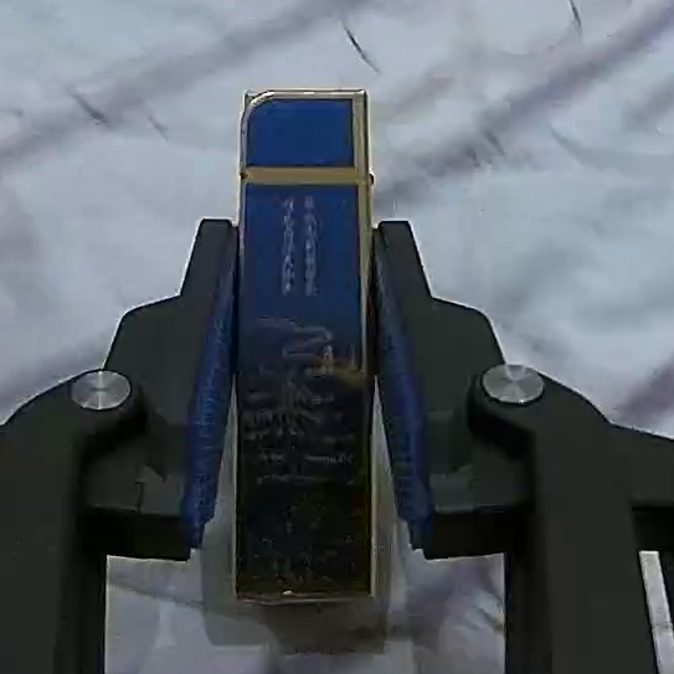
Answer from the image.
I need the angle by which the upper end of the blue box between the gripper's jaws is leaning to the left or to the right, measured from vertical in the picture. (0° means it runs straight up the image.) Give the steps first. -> Ends: upper <302, 90>; lower <302, 602>
Result: 0 degrees
